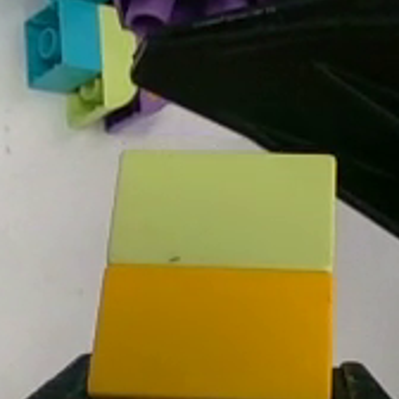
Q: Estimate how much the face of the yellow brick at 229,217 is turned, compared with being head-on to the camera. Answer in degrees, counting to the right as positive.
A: -4
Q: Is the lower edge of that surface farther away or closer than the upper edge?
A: Closer
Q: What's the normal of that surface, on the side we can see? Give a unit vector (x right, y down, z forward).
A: (-0.08, -0.52, -0.85)
